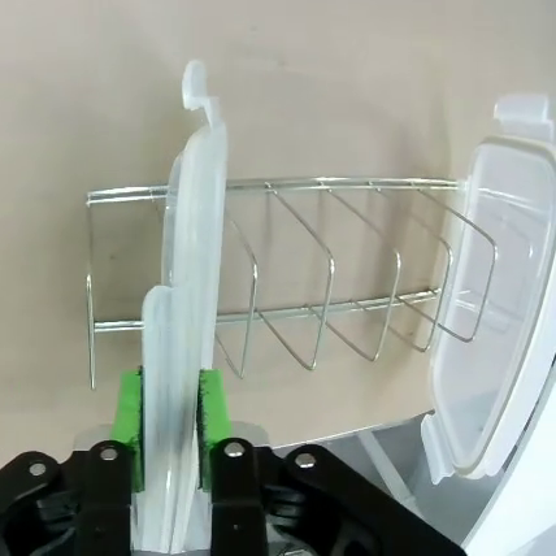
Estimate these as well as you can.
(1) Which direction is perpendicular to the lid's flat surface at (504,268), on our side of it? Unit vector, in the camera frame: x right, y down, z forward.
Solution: x=-1.00, y=-0.01, z=0.02
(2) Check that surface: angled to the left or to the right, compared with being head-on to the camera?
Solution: Left
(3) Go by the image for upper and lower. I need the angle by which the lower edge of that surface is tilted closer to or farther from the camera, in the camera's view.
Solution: Closer by 1 degree
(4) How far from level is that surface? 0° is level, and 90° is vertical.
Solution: 69 degrees
